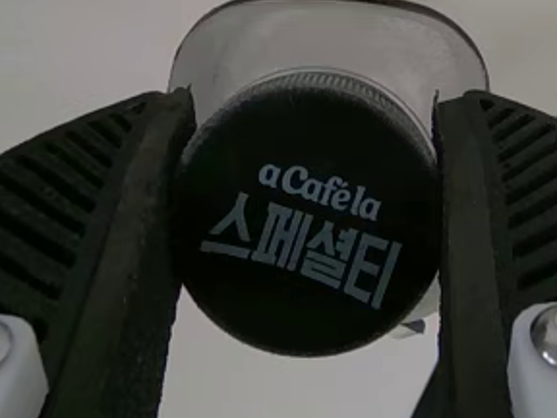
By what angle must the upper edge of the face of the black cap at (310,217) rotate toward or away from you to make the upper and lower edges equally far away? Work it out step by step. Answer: Normal (right, down, forward): x=-0.16, y=0.24, z=-0.96
Result: turn it 15 deg away from me
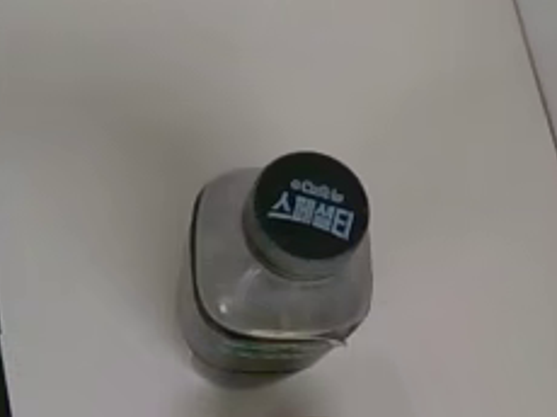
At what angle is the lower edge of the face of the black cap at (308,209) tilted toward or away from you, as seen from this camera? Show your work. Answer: Normal (right, down, forward): x=0.15, y=-0.35, z=-0.93
Result: 21 deg toward
